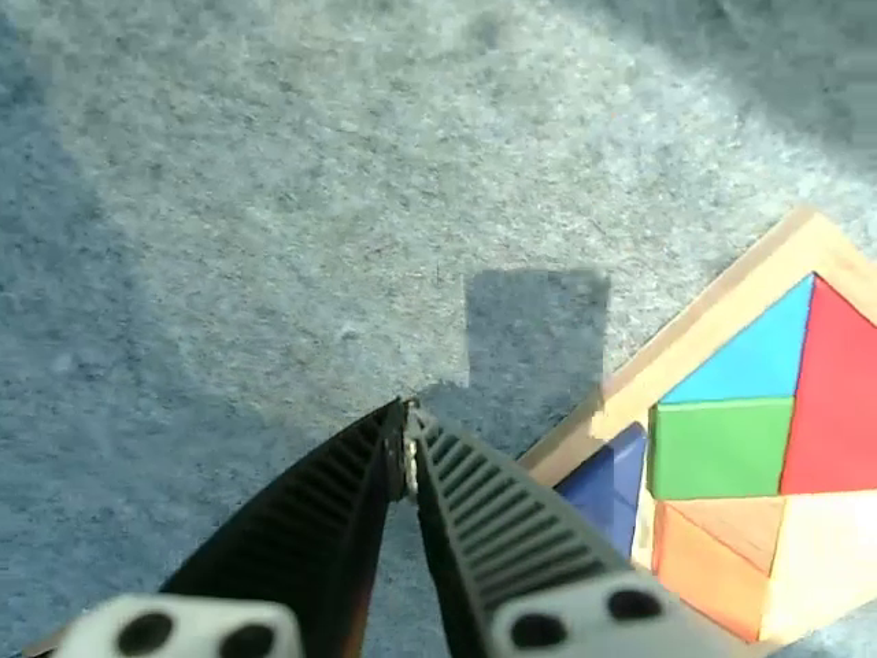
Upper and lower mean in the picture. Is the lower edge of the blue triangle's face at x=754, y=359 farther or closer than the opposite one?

farther

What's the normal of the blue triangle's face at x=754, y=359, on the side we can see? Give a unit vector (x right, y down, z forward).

x=-0.09, y=0.48, z=-0.87

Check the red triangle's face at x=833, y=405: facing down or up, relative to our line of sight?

down

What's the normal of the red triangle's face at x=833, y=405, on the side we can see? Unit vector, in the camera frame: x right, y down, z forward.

x=-0.06, y=0.48, z=-0.87

